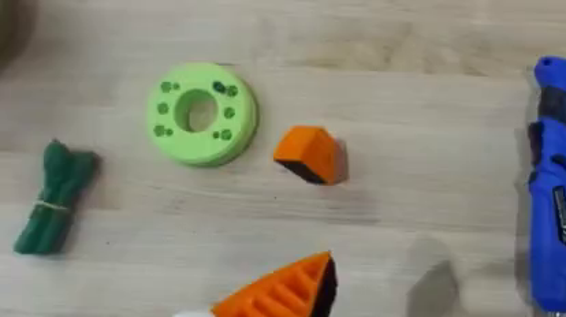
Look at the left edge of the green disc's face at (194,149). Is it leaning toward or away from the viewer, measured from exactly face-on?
away

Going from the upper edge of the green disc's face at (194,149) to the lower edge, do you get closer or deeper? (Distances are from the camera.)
closer

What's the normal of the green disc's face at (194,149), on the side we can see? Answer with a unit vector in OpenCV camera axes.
x=-0.34, y=-0.26, z=-0.91

